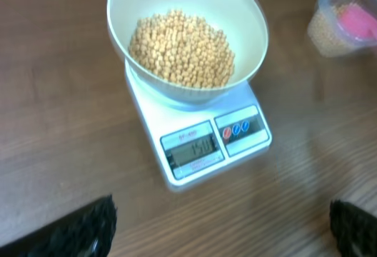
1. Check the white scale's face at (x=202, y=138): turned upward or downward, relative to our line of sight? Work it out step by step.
Normal (right, down, forward): x=0.19, y=-0.20, z=-0.96
Result: up
